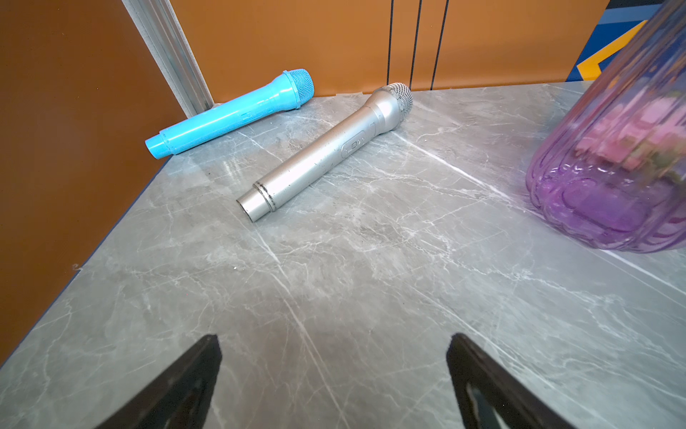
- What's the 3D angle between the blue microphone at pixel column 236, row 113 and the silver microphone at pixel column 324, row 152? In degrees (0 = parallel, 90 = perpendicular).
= 14°
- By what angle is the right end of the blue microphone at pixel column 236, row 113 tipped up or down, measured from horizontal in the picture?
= 23° up
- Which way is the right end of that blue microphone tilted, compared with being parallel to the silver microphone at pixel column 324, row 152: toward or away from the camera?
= Toward
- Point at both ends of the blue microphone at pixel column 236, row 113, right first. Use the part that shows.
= column 312, row 80 and column 149, row 151
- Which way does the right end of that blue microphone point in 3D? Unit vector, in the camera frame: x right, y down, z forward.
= [0.86, -0.46, 0.21]
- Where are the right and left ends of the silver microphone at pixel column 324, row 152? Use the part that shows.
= column 409, row 88 and column 245, row 212
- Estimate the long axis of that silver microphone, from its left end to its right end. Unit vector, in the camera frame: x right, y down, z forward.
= [0.72, -0.61, 0.35]
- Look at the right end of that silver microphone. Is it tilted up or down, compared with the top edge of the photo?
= Up
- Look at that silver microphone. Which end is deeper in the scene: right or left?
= Right
